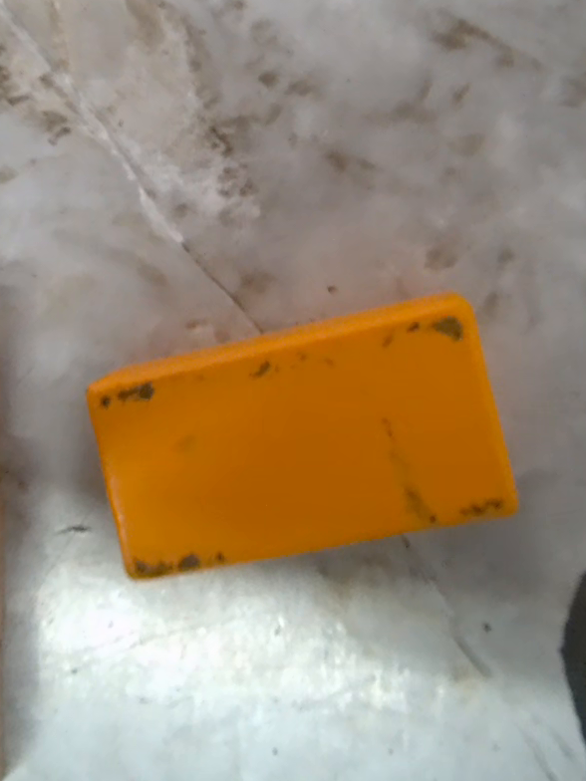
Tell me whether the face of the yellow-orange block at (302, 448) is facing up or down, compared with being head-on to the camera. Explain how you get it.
Normal (right, down, forward): x=-0.10, y=0.25, z=-0.96
Result: down
